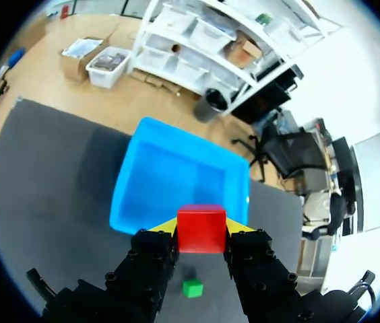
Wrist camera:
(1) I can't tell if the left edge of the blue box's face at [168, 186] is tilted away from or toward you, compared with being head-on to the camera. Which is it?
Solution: Toward me.
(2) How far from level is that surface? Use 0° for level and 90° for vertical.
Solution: 2 degrees.
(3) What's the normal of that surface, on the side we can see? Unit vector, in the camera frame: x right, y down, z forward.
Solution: x=0.45, y=-0.26, z=-0.86
